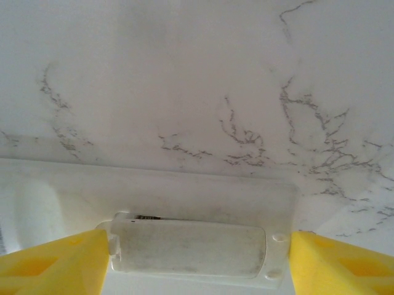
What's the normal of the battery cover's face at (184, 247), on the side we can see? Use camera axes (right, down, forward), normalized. x=-0.02, y=0.15, z=-0.99
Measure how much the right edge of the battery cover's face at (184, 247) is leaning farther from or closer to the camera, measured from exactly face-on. 5° closer to the camera
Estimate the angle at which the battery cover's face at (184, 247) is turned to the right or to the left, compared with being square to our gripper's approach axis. 1° to the left
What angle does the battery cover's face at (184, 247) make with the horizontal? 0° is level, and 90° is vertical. 8°
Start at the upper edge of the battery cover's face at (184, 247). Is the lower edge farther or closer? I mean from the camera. Farther
